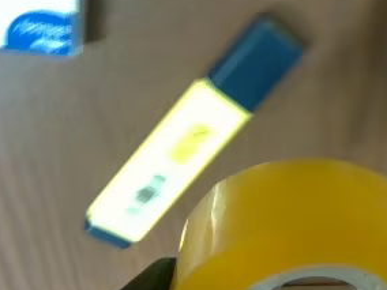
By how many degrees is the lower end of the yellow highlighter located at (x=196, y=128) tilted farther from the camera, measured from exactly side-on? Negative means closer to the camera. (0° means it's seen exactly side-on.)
19
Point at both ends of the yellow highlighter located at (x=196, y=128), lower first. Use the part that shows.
(x=98, y=239) and (x=286, y=27)
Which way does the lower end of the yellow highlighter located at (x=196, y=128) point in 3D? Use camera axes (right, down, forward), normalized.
(-0.62, 0.72, 0.32)
